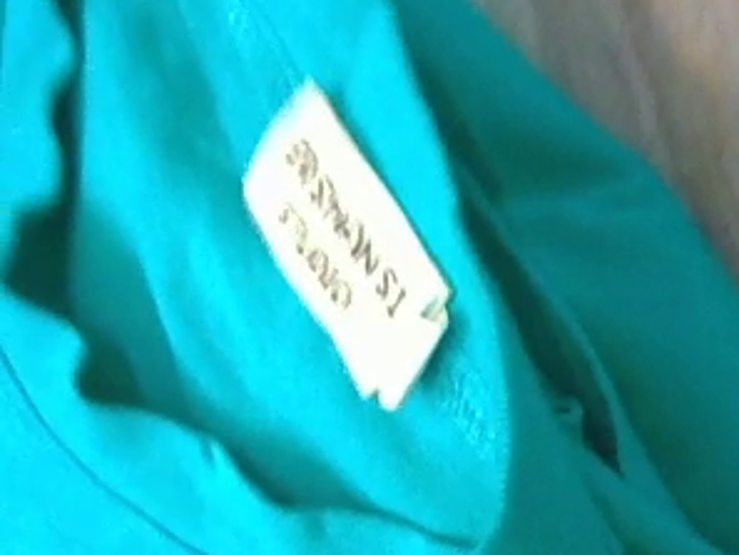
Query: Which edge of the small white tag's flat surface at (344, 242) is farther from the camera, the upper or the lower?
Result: the upper edge
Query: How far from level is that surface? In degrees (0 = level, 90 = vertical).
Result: 15 degrees
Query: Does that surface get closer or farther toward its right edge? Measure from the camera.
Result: closer
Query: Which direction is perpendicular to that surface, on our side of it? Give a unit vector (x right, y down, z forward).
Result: (-0.74, -0.27, -0.62)
